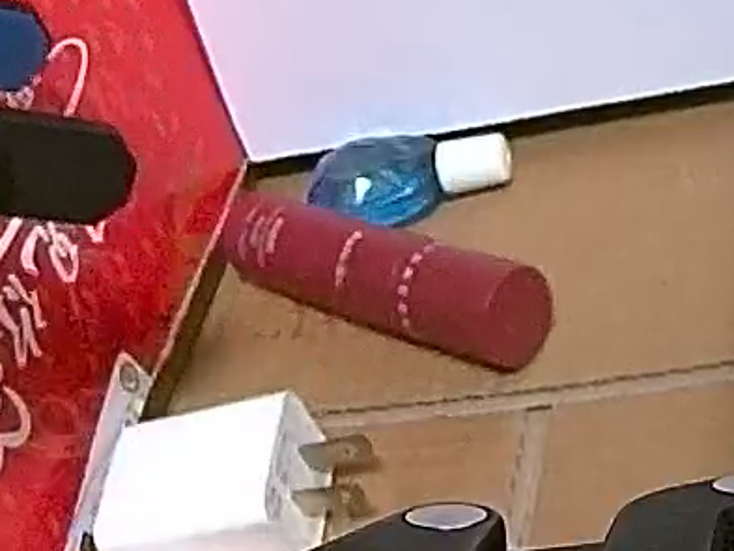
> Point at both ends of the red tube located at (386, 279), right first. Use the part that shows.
(549, 332) and (226, 222)
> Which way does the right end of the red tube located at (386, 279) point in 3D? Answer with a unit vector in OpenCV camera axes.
[0.68, 0.22, -0.70]
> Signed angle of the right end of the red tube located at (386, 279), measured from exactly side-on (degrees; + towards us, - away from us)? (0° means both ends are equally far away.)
44
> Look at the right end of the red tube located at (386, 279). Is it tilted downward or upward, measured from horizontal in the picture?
down
